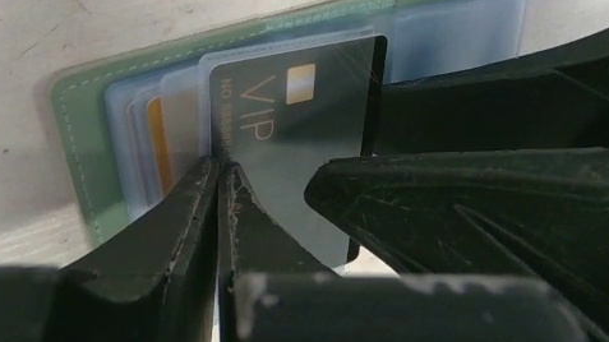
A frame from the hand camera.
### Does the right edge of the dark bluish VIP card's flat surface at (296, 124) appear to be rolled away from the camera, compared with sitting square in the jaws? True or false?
True.

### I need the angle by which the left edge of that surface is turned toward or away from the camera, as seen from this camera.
Toward by 32 deg.

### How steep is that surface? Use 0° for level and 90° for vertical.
8 deg.

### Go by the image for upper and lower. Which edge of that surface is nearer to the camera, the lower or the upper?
Upper.

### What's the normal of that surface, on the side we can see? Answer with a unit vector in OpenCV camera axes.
(0.48, 0.49, -0.72)

